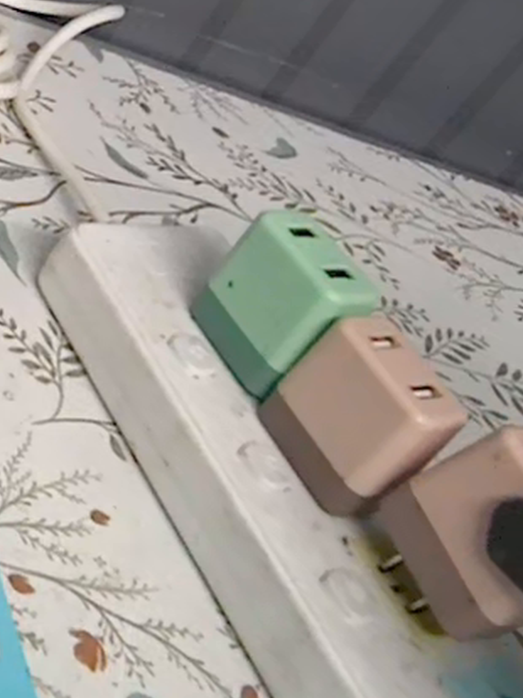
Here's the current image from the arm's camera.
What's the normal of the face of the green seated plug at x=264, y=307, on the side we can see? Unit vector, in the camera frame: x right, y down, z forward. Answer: (-0.63, 0.07, -0.77)
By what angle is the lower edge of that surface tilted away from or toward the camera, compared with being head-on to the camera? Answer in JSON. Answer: {"direction": "away", "degrees": 4}
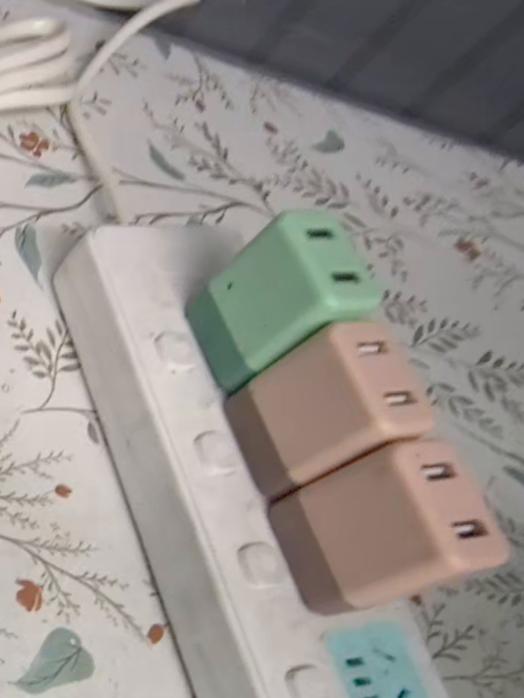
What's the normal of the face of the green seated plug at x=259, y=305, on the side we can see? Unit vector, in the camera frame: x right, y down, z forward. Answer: (-0.66, -0.01, -0.75)
